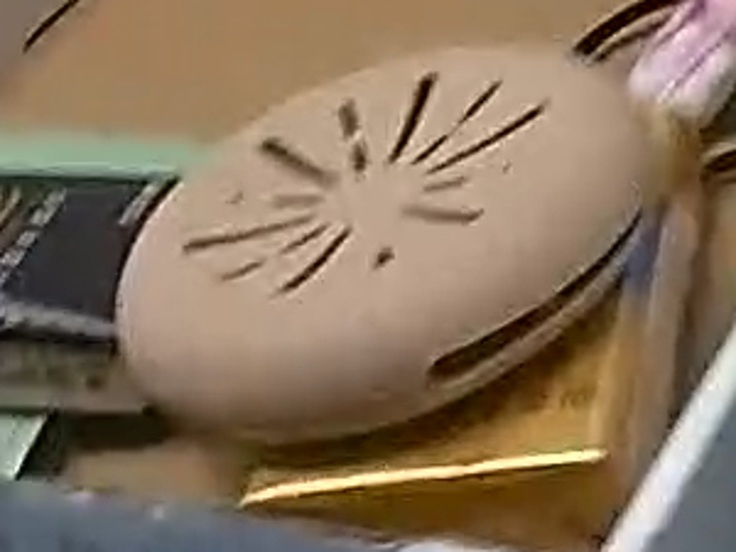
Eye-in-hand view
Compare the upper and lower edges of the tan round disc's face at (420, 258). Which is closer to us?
lower
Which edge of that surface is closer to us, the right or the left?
right
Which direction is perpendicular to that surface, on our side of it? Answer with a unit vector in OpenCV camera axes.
x=-0.34, y=-0.79, z=-0.51
